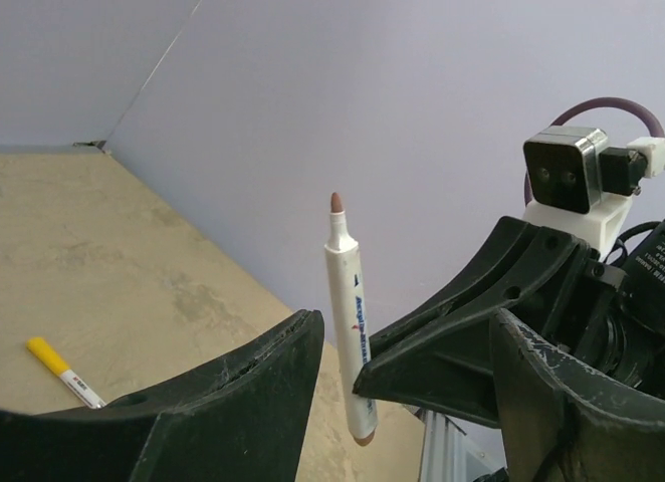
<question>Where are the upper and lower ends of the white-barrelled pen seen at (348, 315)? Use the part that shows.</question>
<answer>(337, 192) and (360, 446)</answer>
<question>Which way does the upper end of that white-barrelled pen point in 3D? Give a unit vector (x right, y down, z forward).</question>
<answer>(-0.09, -0.95, -0.31)</answer>
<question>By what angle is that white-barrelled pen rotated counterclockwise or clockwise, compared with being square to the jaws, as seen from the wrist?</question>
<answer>2° counterclockwise</answer>
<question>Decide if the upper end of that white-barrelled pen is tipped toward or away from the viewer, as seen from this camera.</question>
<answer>toward the viewer</answer>
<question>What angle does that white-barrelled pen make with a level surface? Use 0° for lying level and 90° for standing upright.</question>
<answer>47°</answer>
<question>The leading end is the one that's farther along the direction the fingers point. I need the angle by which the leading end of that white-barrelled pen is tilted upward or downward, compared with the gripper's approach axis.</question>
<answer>61° upward</answer>
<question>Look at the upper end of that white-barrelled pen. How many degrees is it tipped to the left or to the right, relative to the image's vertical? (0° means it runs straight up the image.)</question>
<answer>5° to the left</answer>
